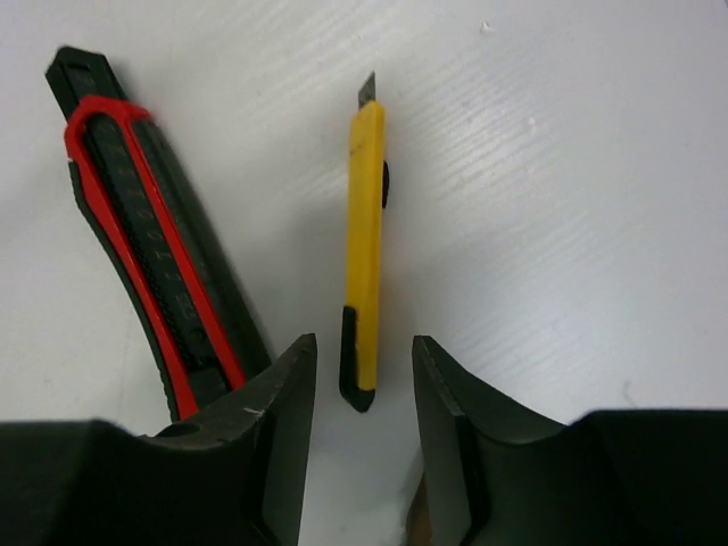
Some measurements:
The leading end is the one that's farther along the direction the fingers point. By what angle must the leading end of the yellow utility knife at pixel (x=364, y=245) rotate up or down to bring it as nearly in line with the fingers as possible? Turn it down by 54°.
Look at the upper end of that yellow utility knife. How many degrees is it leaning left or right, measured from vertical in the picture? Right by 3°.
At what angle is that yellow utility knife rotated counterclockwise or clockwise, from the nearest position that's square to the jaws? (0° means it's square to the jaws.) Clockwise by 4°.
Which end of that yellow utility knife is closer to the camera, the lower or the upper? Upper.
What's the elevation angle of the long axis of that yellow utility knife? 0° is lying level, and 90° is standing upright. 2°.
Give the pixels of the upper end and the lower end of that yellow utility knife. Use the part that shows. (x=373, y=73) and (x=356, y=411)
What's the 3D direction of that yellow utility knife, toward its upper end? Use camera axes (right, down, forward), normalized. [0.05, -0.98, -0.20]
